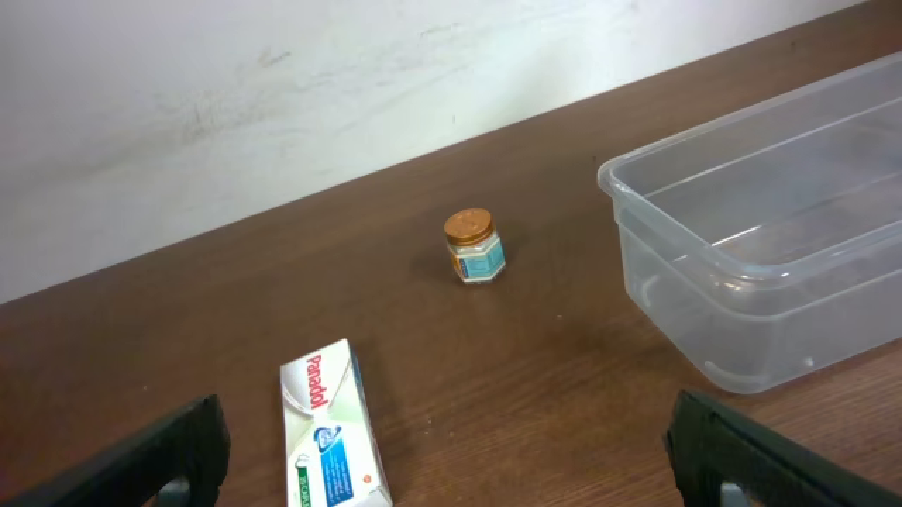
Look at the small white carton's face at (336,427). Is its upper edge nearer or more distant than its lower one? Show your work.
Normal (right, down, forward): x=-0.26, y=-0.78, z=-0.57
Result: more distant
